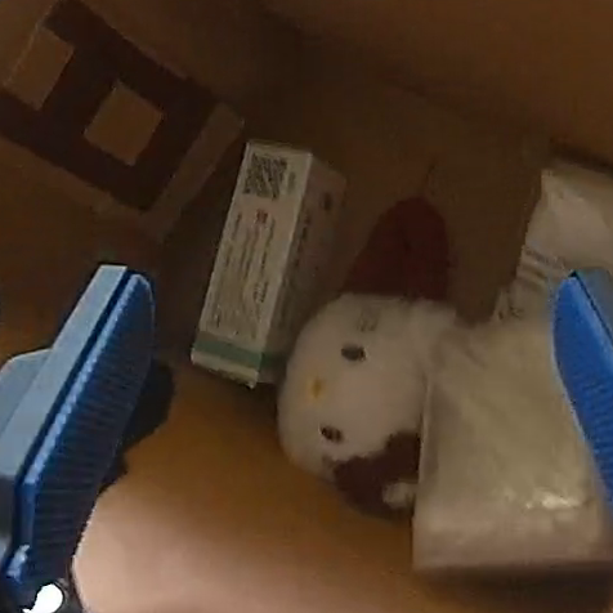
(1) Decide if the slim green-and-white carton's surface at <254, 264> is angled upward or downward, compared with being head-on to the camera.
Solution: Up
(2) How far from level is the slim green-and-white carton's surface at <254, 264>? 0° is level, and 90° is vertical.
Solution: 2°
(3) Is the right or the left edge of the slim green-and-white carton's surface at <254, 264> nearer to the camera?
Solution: Right
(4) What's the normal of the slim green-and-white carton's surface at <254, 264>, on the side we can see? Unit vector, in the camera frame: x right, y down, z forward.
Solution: [-0.39, -0.11, -0.91]
